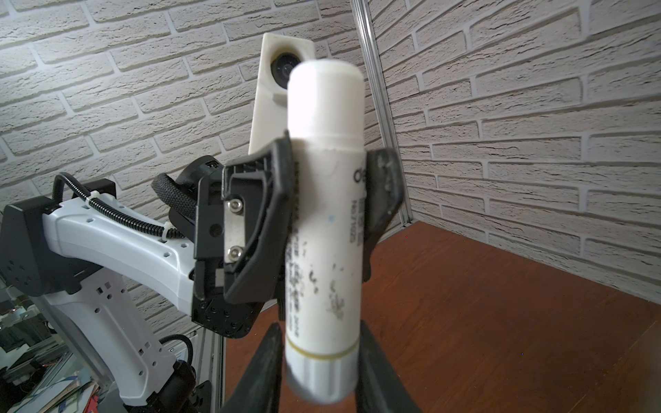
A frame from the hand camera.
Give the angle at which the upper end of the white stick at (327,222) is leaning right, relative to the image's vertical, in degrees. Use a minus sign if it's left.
2
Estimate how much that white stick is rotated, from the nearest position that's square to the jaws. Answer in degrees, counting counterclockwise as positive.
-2
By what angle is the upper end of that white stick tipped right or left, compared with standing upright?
22° right
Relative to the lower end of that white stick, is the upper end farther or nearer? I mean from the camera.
nearer
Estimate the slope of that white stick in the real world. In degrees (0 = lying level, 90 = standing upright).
67°
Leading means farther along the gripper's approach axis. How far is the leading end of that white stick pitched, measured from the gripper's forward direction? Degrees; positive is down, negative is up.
-71
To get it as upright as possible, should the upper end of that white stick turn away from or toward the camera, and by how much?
turn it 7° toward the camera
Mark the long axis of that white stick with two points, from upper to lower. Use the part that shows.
(332,59) and (320,404)
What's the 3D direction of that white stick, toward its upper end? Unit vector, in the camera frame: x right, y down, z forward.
(0.04, -0.99, -0.16)
